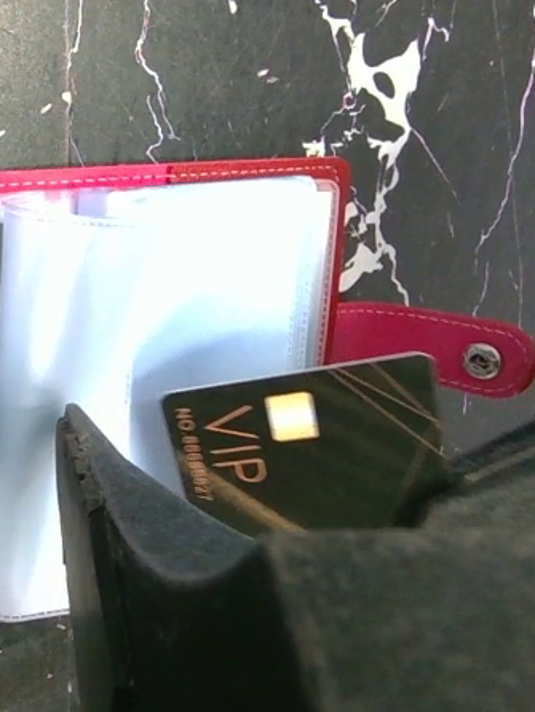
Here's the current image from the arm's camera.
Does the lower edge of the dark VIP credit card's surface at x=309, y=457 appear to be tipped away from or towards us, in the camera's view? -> away from us
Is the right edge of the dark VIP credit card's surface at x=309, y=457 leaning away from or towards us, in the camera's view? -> away from us
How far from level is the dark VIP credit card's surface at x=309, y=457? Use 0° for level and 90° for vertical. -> 36 degrees
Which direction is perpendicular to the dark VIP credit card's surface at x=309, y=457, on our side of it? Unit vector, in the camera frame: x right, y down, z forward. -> (0.14, 0.25, -0.96)
